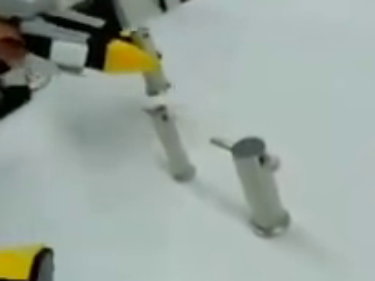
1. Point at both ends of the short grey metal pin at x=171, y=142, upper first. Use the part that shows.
x=157, y=104 and x=185, y=180
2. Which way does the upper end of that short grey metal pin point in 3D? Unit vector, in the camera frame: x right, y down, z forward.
x=-0.27, y=-0.79, z=-0.55
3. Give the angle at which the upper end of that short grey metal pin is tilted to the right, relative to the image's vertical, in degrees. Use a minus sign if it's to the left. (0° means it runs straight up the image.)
-20
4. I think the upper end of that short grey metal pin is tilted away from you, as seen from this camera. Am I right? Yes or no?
No.
